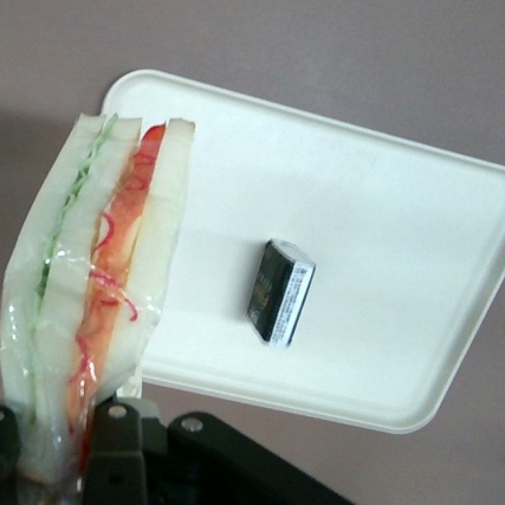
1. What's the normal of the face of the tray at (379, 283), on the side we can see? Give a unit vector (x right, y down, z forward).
(0.26, 0.31, -0.91)
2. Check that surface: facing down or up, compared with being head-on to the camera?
down
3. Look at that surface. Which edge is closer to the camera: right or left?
the left edge
